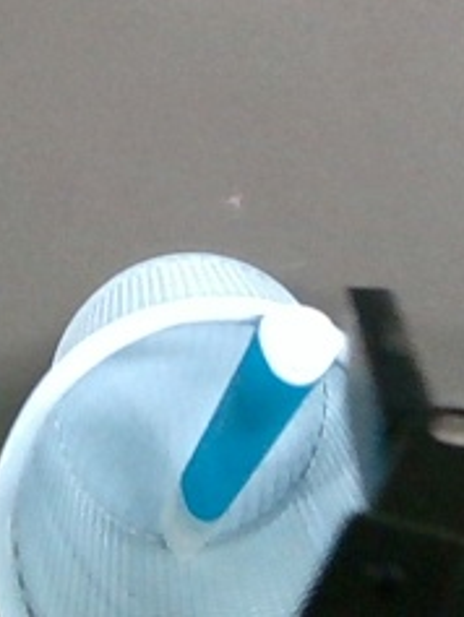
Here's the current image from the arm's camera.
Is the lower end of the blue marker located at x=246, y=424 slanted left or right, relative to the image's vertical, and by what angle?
Left by 31°.

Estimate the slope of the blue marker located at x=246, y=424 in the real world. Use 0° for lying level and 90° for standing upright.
52°.

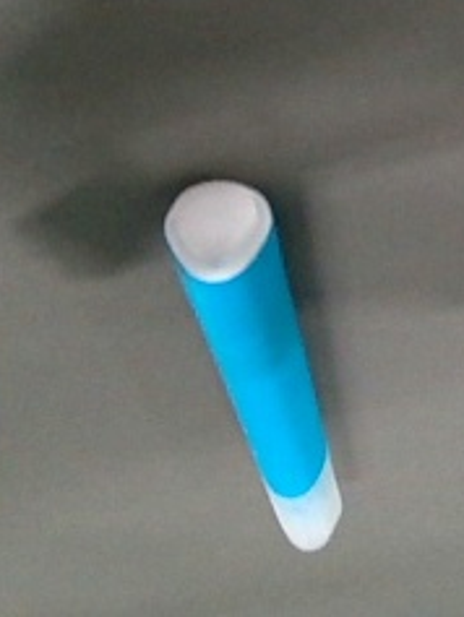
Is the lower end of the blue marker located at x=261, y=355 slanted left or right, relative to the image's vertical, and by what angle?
Right by 19°.

